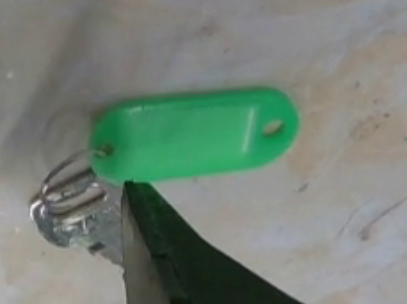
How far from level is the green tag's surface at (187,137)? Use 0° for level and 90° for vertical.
6°
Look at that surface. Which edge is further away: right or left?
right
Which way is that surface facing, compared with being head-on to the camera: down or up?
down
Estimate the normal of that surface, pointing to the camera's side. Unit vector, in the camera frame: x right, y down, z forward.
(0.28, 0.58, -0.77)
